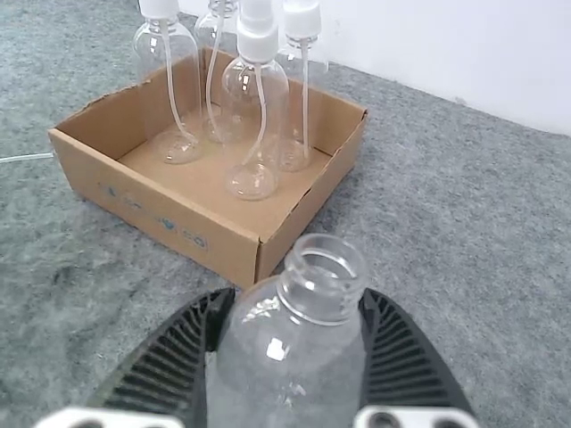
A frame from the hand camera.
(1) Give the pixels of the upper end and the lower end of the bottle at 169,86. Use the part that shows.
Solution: 158,0 and 178,163
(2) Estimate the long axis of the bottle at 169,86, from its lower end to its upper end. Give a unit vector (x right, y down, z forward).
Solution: [0.13, -0.58, -0.80]
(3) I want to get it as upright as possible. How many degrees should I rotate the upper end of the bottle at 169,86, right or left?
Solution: 0°
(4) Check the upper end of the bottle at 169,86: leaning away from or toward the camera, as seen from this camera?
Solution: toward the camera
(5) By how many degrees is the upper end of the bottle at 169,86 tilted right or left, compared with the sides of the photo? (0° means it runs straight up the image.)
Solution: 7° left
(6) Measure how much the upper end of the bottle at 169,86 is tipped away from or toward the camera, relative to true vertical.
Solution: 7° toward the camera
